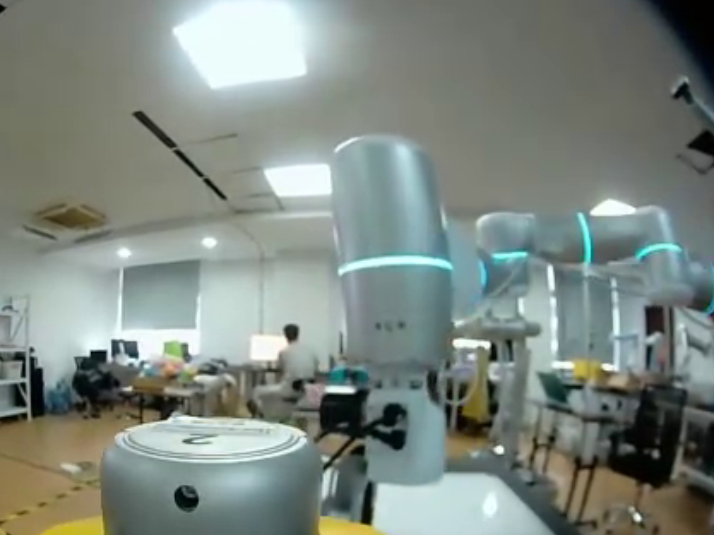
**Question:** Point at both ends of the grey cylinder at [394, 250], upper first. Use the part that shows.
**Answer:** [377, 135] and [398, 367]

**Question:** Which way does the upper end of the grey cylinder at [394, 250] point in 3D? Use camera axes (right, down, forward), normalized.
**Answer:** [-0.04, -0.98, 0.17]

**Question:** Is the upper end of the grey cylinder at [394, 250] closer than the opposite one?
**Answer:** No

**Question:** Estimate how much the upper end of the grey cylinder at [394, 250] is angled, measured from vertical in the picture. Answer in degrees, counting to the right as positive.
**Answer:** -5

